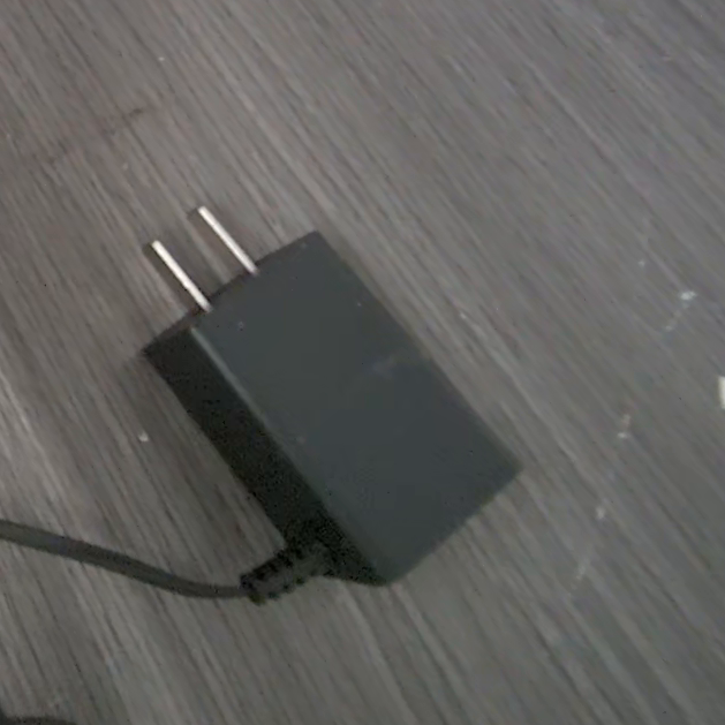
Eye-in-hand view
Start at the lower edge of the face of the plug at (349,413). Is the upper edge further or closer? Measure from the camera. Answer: Further
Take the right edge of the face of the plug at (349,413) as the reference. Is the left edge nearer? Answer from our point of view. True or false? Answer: True
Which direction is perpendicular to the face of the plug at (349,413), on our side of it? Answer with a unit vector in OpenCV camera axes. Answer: (0.53, -0.18, -0.83)
